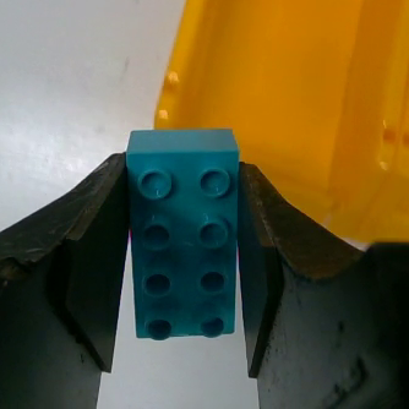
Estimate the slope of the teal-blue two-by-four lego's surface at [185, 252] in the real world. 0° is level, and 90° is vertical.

24°

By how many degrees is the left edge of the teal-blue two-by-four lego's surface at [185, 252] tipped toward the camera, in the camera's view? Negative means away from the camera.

1

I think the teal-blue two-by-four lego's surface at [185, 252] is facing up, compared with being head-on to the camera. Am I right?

No

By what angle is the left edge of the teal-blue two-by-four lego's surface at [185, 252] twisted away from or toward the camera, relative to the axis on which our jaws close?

Toward by 3°

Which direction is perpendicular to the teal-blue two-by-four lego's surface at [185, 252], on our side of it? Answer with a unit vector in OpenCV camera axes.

[0.05, 0.41, -0.91]

